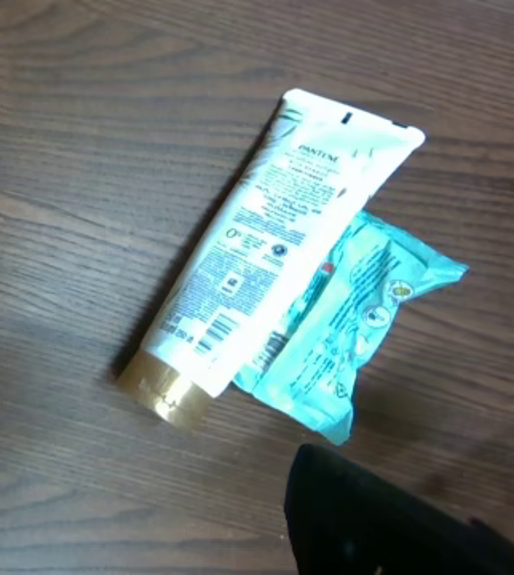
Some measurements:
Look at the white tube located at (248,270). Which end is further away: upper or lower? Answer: upper
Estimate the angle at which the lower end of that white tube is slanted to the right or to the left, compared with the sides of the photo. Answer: 33° left
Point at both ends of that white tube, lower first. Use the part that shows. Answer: (155,411) and (356,104)
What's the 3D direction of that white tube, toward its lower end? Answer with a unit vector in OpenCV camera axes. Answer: (-0.47, 0.80, -0.37)
